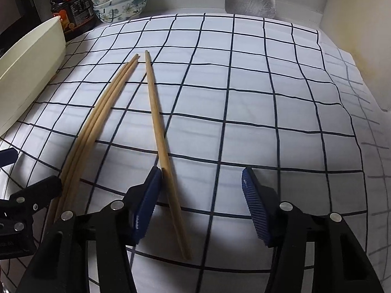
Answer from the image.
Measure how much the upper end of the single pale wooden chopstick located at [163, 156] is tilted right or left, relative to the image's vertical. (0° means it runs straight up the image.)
11 deg left.
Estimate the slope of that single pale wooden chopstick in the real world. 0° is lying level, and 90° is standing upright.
0 deg.
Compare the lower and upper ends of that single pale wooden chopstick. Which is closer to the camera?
Lower.
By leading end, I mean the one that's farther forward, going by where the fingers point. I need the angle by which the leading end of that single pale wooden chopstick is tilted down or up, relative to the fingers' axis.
42 deg up.
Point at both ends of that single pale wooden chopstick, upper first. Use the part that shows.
[147, 50] and [189, 259]
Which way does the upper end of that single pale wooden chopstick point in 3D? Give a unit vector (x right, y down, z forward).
x=-0.26, y=-0.85, z=0.46
